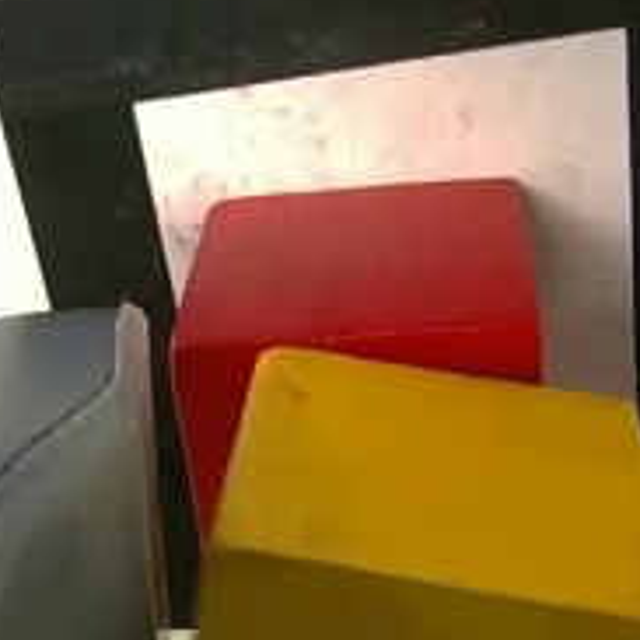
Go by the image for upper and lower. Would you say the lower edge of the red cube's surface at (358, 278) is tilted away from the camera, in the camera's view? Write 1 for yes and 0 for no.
0

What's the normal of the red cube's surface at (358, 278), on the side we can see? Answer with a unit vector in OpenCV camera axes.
(-0.08, -0.87, -0.48)

